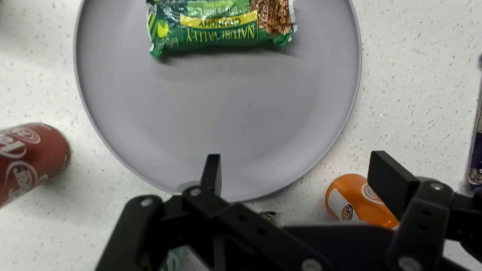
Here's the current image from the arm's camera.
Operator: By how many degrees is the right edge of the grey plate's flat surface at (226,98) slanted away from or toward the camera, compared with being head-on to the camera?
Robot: away from the camera by 1 degree
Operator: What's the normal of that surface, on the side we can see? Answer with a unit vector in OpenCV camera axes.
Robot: [0.07, 0.20, -0.98]
